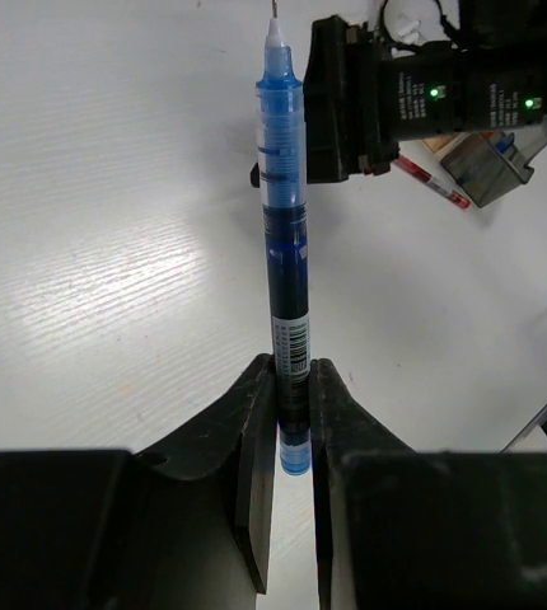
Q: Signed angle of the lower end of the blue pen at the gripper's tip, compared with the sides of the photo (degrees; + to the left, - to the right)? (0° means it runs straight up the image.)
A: -3
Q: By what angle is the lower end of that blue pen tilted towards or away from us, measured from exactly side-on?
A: Away from us by 28°.
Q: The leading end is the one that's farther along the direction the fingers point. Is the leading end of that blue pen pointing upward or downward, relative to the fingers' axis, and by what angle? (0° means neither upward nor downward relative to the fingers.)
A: Upward by 69°.
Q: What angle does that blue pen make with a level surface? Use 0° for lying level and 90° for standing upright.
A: 41°.
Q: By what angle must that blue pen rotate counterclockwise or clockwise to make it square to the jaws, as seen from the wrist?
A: Turn it clockwise by 1°.
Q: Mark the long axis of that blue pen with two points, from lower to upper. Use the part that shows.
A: (299, 474) and (273, 3)
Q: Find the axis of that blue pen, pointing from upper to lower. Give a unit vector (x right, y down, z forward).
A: [0.06, 0.87, 0.48]
